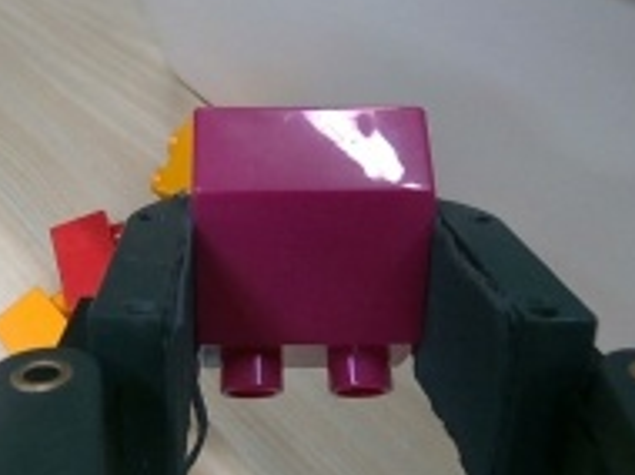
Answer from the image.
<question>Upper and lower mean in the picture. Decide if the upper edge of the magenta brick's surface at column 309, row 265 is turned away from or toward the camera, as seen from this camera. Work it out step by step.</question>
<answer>Normal (right, down, forward): x=0.03, y=0.24, z=-0.97
Result: toward the camera</answer>
